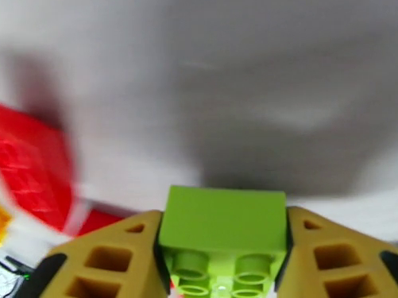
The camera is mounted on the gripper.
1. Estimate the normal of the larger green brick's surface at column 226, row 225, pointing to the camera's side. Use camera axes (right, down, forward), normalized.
[-0.05, -0.55, -0.83]
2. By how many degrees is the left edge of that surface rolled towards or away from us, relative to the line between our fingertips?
1° towards us
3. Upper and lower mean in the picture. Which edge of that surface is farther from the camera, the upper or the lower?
the upper edge
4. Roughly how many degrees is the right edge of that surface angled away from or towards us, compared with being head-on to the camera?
0°
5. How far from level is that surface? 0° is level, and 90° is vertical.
81°
